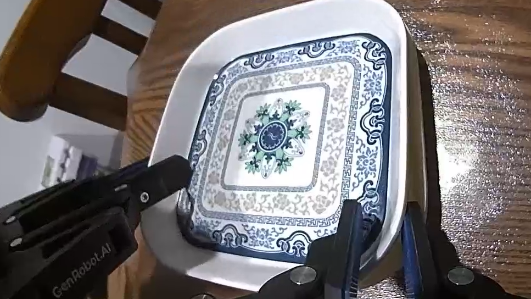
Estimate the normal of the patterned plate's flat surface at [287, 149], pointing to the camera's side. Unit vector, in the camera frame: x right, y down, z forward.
(-0.57, -0.32, -0.76)
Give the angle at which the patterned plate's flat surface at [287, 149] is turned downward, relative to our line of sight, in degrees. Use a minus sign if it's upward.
-22
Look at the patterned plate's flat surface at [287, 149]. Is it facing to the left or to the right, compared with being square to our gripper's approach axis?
Left
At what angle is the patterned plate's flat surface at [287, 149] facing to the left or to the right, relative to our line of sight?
33 degrees left
